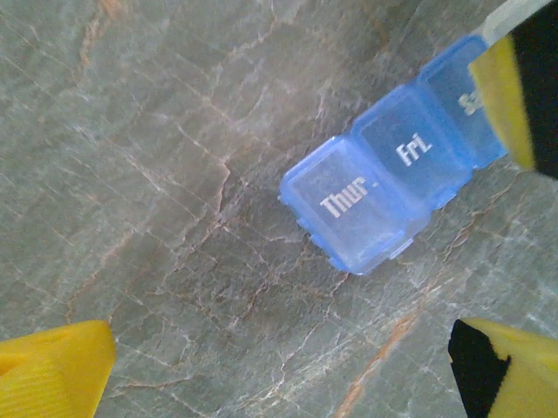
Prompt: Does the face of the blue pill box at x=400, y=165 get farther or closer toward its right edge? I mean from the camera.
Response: farther

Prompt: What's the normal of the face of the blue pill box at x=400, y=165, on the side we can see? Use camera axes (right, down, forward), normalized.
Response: x=0.09, y=0.07, z=-0.99

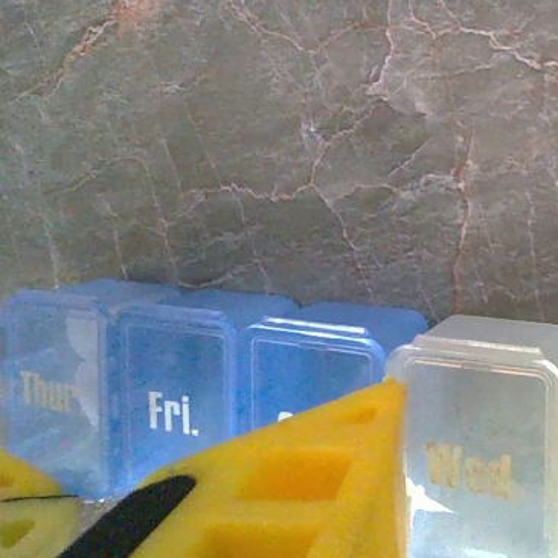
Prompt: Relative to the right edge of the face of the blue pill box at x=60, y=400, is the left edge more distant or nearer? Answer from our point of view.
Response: more distant

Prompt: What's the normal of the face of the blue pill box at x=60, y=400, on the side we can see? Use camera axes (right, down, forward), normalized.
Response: x=-0.55, y=0.16, z=-0.82

